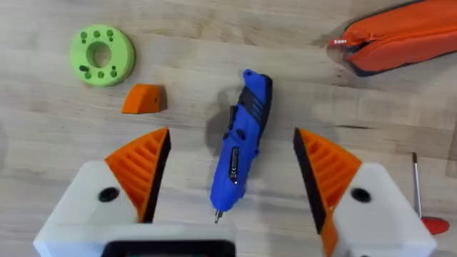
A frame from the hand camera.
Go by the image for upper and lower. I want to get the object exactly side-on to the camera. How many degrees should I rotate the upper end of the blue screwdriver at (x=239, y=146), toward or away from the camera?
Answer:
turn it away from the camera by 7°
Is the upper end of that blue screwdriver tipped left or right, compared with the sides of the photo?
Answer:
right
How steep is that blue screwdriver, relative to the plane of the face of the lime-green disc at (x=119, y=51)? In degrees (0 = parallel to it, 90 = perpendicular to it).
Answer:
3°
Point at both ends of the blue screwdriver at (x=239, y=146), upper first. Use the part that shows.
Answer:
(x=262, y=73) and (x=216, y=223)
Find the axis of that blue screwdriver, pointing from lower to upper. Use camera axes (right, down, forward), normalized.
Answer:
x=0.29, y=-0.96, z=-0.05
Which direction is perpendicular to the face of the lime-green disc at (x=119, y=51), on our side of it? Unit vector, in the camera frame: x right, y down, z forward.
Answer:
x=-0.05, y=0.09, z=-0.99
